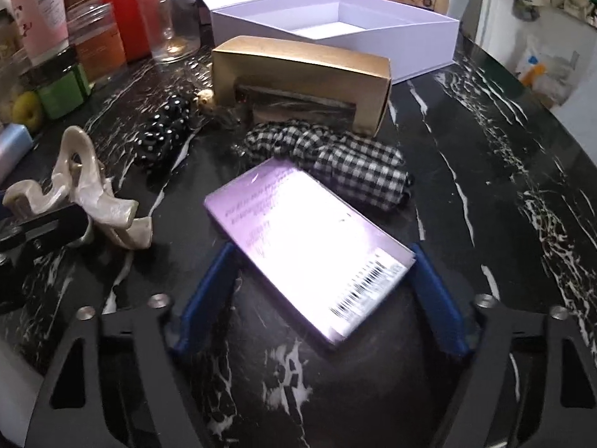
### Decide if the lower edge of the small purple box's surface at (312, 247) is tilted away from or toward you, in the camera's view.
toward

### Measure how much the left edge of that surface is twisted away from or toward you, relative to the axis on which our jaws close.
1 degree away

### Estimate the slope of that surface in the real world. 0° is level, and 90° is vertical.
3 degrees

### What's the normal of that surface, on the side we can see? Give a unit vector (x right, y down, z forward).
(-0.08, -0.55, -0.83)

